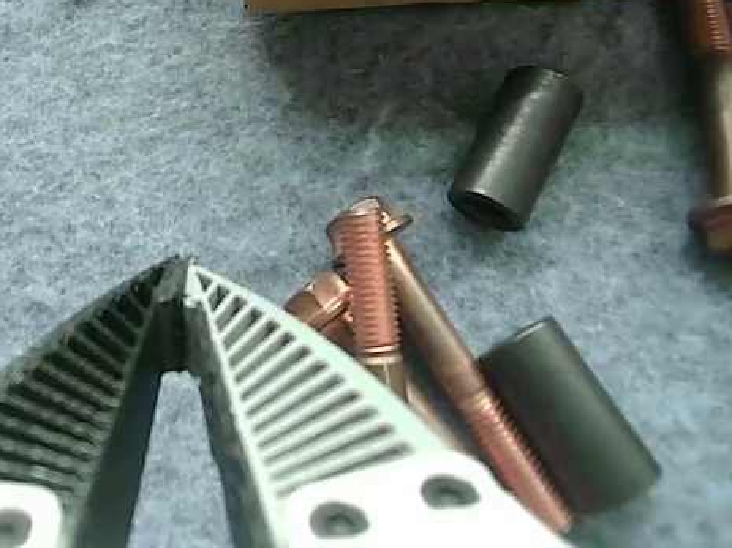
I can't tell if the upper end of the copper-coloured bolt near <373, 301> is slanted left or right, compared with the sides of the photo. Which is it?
left
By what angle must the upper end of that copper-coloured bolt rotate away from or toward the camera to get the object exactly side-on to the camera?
turn it away from the camera by 4 degrees
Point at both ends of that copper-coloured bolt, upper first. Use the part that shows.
<359, 209> and <388, 398>
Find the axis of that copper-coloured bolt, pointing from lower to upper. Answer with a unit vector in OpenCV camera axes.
(-0.13, -0.99, -0.03)
